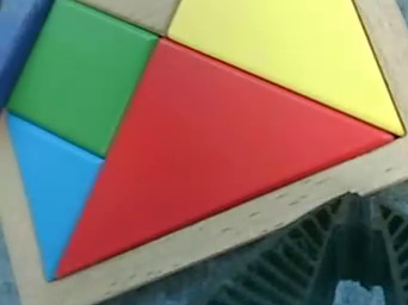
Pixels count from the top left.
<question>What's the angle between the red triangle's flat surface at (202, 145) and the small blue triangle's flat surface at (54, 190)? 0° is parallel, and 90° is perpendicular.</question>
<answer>2 degrees</answer>
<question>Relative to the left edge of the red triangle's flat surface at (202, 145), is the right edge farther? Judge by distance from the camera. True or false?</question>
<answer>false</answer>
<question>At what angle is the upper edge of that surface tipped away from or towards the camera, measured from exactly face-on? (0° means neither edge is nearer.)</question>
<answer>1 degree away</answer>
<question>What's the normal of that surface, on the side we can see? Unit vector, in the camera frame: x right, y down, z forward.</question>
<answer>x=-0.47, y=0.00, z=-0.88</answer>
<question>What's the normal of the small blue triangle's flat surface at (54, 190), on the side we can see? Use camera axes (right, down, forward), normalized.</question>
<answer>x=-0.46, y=-0.04, z=-0.89</answer>
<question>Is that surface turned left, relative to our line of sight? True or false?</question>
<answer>true</answer>
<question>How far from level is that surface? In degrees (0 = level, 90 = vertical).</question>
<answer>1 degree</answer>
